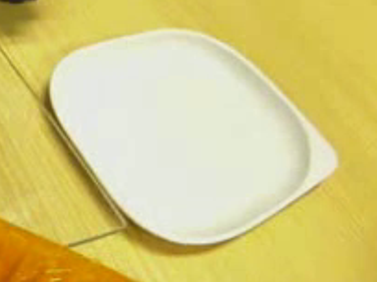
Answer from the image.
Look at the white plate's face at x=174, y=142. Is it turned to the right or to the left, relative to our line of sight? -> to the right
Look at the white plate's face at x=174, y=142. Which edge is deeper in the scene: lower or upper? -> the upper edge
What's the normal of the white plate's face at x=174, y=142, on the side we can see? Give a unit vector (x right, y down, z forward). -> x=0.43, y=-0.60, z=-0.67
